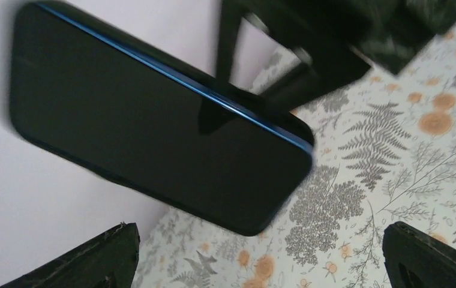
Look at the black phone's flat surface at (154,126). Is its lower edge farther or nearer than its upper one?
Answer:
farther
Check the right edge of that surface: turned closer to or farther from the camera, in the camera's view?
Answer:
closer
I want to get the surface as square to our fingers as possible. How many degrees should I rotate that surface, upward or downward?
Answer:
turn it up by 5 deg
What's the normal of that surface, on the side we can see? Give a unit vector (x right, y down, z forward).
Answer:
[-0.17, 0.50, -0.85]
